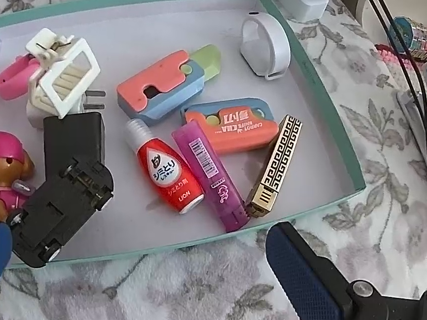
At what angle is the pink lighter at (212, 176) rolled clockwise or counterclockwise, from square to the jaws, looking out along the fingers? 32 degrees counterclockwise
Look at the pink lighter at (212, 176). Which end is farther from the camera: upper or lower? Lower
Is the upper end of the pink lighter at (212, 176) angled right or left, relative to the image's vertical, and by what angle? 29 degrees left
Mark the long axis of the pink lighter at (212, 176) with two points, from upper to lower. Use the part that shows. (183, 125) and (240, 228)
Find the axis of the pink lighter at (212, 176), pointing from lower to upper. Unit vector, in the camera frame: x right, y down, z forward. [-0.49, -0.86, -0.11]
